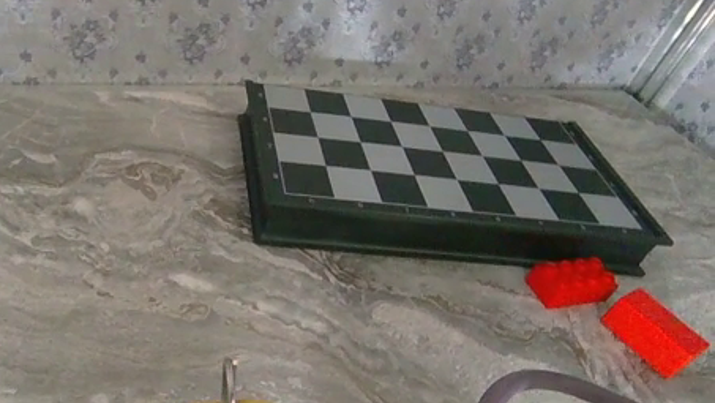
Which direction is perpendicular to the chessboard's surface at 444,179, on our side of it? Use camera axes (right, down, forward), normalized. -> (0.31, -0.73, -0.61)
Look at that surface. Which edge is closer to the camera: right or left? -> left
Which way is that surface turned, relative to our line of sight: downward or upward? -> up
